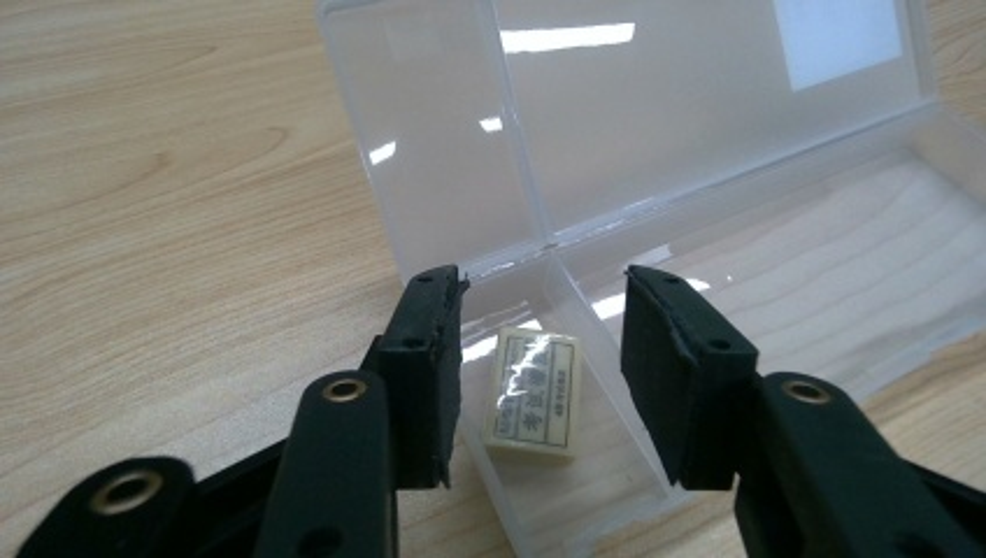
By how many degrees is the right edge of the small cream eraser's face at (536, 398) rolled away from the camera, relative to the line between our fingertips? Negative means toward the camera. 2
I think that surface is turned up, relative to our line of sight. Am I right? Yes.
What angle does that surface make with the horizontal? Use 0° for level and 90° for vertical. 2 deg.
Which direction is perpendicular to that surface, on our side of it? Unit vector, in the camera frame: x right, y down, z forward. [0.03, -0.56, -0.83]
